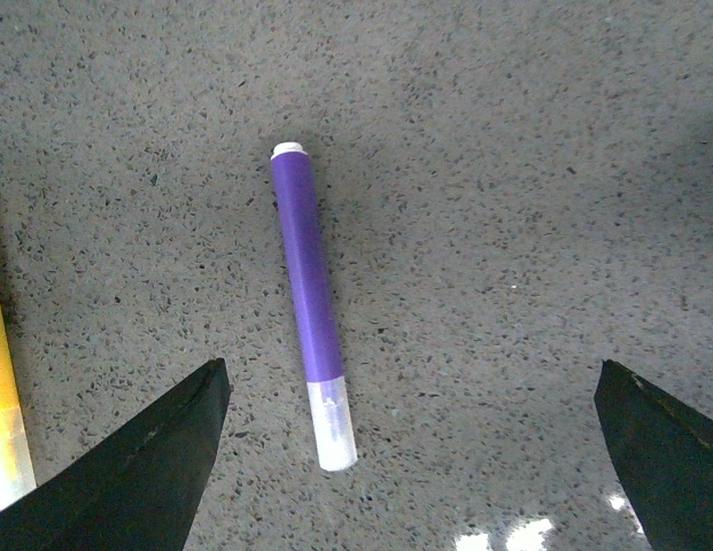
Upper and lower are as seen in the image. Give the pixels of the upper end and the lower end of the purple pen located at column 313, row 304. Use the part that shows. column 286, row 142 and column 341, row 469
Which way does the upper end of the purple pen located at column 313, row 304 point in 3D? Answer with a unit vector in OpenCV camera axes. x=-0.17, y=-0.98, z=0.09
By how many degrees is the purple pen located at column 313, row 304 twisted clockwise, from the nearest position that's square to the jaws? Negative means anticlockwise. -14
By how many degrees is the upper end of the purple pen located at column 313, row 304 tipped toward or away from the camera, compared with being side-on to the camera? 3 degrees away
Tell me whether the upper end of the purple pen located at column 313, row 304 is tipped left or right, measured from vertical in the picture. left
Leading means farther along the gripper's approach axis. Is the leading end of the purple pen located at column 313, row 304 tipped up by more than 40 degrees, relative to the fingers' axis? yes
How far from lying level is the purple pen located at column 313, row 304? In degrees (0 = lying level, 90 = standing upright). 0 degrees
